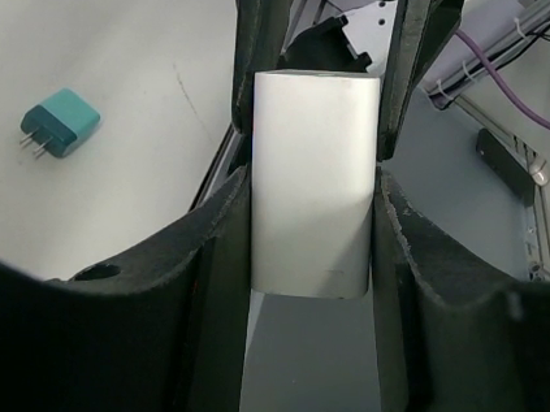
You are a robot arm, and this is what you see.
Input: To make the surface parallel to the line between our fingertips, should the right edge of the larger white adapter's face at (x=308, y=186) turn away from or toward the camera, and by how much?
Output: Turn it away from the camera by 1 degree
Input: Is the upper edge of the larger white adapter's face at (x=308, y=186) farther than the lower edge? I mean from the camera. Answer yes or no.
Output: No
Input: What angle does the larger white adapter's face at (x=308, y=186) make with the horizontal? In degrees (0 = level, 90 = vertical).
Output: 56 degrees
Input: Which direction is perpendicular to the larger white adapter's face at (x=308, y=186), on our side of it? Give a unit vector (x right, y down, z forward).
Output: (-0.15, 0.22, -0.97)
